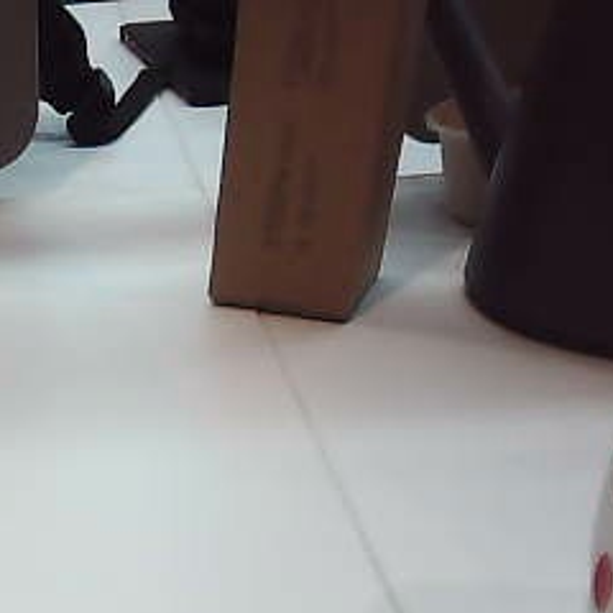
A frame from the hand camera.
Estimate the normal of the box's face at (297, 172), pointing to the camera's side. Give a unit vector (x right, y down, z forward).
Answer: (-0.25, 0.32, -0.91)
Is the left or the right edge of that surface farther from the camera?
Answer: The left edge
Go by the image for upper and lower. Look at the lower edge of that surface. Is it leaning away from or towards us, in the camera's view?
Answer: Away from us
